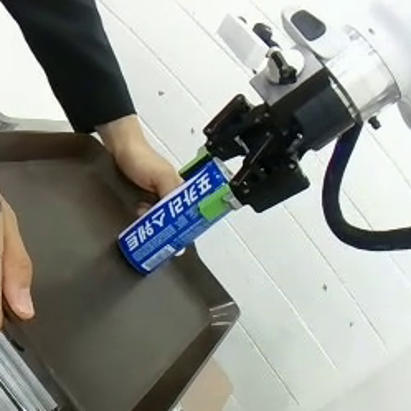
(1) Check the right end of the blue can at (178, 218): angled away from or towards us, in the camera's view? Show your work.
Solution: Ends: right (231, 177); left (126, 259)
Axis, left to right (right, down, forward): (0.76, -0.59, -0.29)
Result: Towards us
